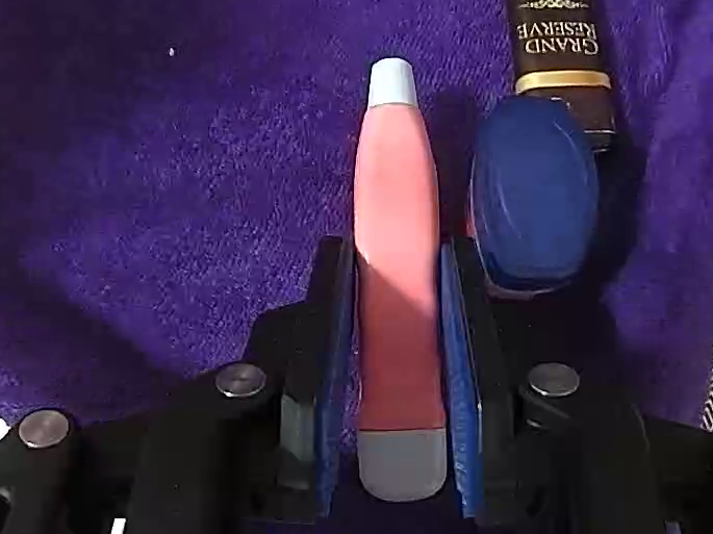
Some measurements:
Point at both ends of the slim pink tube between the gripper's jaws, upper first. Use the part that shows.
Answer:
x=392, y=58 and x=402, y=501
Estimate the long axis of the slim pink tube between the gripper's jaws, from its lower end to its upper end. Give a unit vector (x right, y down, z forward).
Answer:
(-0.01, -0.99, 0.13)
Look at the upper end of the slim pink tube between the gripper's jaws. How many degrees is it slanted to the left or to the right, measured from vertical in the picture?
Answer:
1° left.
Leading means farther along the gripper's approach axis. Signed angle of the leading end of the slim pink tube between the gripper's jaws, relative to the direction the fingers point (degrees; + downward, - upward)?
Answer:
-52
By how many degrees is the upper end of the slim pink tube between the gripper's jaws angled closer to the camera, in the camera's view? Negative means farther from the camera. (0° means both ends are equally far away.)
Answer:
-7
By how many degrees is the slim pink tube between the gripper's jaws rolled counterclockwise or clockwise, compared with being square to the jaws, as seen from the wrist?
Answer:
2° CCW.
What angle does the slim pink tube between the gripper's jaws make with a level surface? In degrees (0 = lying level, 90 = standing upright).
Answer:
5°.
